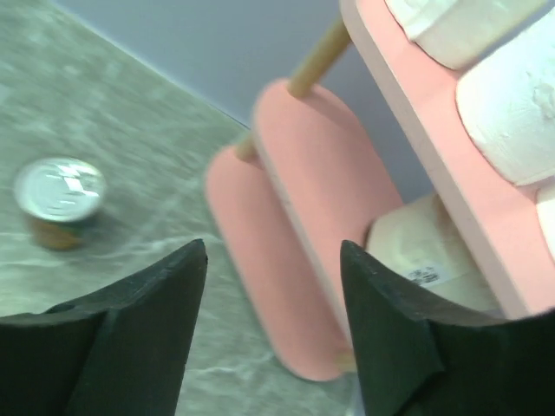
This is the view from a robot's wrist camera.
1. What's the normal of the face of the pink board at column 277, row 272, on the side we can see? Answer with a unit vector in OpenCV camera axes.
(0.46, -0.37, -0.81)
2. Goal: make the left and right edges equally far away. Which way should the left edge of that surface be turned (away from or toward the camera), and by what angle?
turn it away from the camera by 28 degrees
